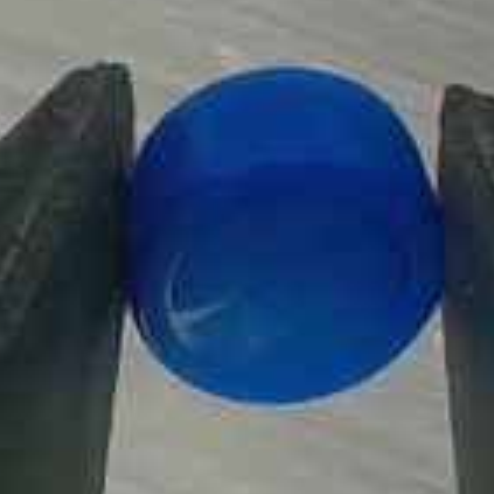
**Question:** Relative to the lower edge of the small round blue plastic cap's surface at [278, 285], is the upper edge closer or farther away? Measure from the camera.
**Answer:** Closer.

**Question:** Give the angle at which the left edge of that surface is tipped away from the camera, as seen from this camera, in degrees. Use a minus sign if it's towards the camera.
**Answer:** -5

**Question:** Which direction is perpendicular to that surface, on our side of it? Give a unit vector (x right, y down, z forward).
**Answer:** [0.06, 0.46, -0.89]

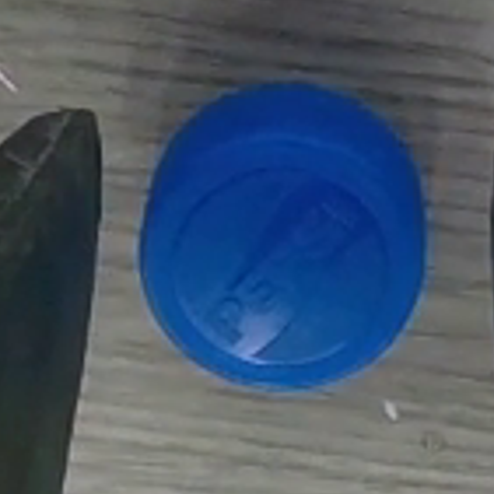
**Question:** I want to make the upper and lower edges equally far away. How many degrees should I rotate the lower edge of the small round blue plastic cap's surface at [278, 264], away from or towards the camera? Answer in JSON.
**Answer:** {"turn": "towards", "degrees": 15}

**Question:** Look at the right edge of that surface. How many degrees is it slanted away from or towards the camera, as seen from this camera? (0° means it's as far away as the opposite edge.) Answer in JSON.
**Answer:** {"direction": "away", "degrees": 4}

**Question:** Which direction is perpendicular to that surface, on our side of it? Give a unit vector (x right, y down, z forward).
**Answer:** [0.05, 0.24, -0.97]

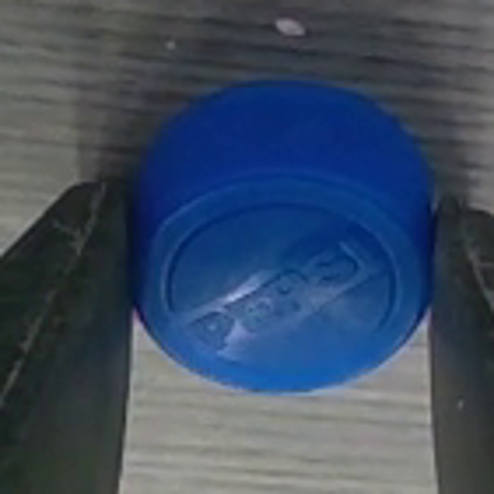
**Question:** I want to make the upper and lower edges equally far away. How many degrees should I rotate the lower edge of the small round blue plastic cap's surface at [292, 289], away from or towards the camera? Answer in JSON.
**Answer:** {"turn": "towards", "degrees": 38}

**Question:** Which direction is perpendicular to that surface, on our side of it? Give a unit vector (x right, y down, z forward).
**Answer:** [-0.01, 0.59, -0.81]

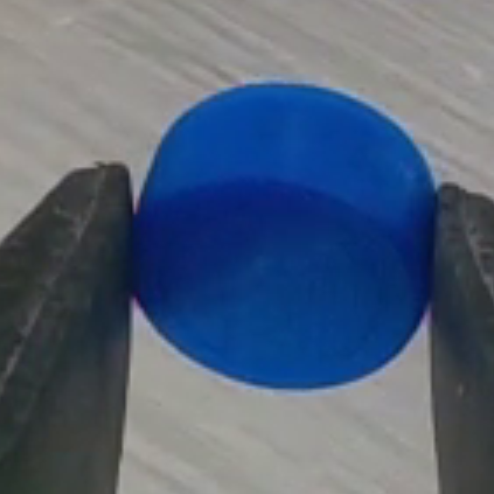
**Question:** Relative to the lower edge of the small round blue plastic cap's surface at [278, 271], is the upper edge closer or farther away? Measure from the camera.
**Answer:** Closer.

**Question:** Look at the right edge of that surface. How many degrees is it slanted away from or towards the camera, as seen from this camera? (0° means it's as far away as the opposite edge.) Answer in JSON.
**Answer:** {"direction": "towards", "degrees": 7}

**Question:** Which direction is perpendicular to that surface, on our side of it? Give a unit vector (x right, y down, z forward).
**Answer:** [-0.12, 0.58, -0.81]

